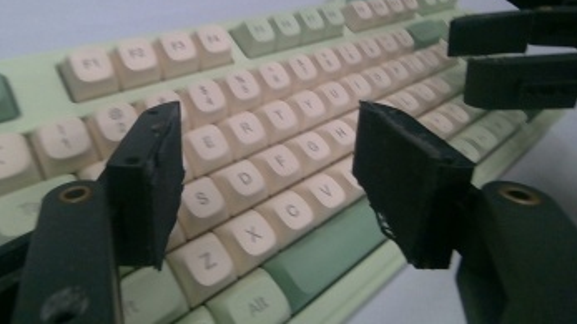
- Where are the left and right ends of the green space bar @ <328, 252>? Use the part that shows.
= <278, 291> and <378, 214>
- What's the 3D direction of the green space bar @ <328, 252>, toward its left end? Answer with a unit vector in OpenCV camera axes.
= [-0.69, 0.35, -0.64]
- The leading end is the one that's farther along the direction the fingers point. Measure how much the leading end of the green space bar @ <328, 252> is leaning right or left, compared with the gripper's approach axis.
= 52 degrees right
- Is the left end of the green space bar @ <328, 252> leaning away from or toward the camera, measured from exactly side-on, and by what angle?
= 38 degrees toward
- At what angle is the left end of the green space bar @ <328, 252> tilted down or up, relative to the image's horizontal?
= 37 degrees down
